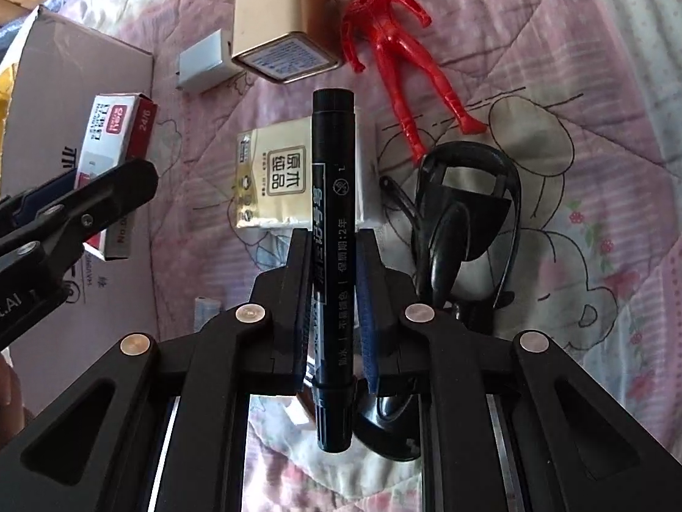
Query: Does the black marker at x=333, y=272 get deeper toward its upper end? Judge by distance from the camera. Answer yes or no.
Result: No.
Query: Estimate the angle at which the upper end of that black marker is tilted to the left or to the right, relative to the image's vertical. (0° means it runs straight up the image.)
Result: 0°.
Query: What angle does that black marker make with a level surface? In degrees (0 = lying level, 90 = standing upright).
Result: 5°.
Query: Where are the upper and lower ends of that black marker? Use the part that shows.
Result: x=332, y=88 and x=334, y=452
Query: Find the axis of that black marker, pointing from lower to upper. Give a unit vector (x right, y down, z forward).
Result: x=-0.01, y=-0.99, z=-0.17
